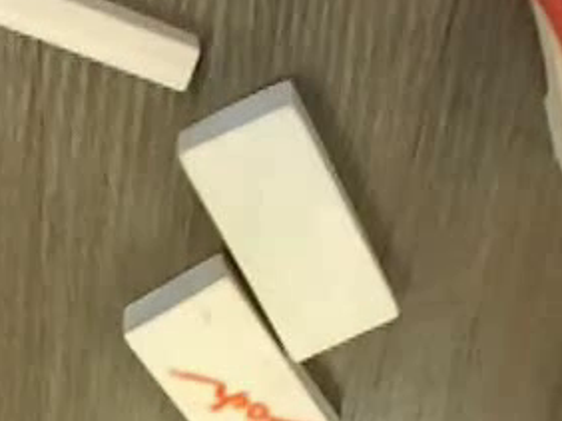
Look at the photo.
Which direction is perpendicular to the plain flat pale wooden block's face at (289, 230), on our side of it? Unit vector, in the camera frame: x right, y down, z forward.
(0.11, 0.43, -0.90)

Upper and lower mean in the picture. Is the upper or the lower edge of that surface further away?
the lower edge

